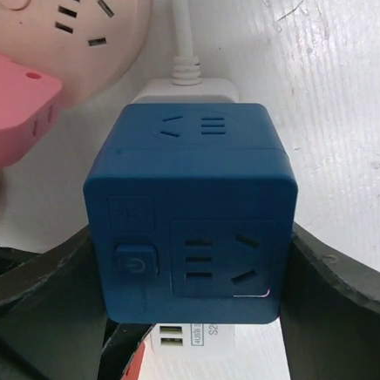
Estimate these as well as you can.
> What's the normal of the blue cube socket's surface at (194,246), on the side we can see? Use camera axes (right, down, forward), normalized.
[-0.03, 0.49, -0.87]
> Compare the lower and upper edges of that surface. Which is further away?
lower
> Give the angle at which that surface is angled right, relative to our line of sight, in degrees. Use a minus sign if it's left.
-1
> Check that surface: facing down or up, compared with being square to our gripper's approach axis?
up
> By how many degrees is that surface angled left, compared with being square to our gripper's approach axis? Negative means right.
1
